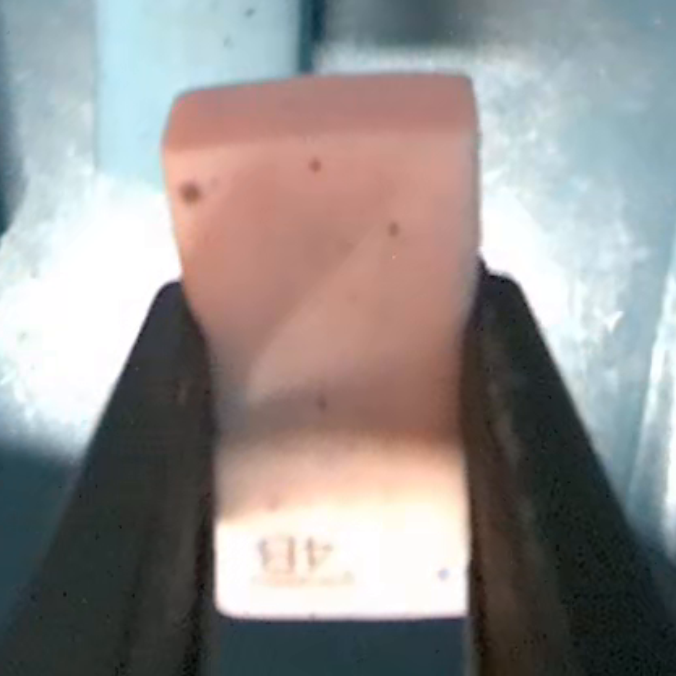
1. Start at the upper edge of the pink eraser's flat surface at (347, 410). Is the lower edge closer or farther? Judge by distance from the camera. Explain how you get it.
Normal (right, down, forward): x=-0.02, y=0.64, z=-0.77
Result: farther
